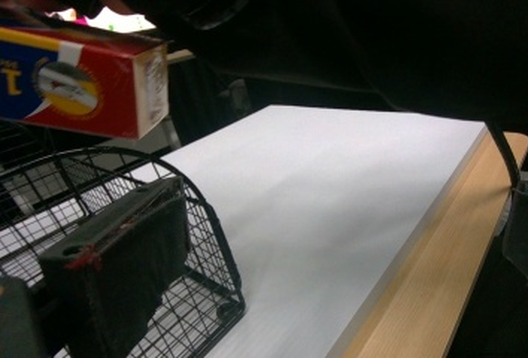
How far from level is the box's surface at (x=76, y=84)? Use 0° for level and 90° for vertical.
90 degrees.
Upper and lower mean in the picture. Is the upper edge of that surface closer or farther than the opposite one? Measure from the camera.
Closer.
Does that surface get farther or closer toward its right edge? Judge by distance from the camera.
Closer.
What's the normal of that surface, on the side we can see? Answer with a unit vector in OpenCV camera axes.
[-0.16, 0.48, -0.86]
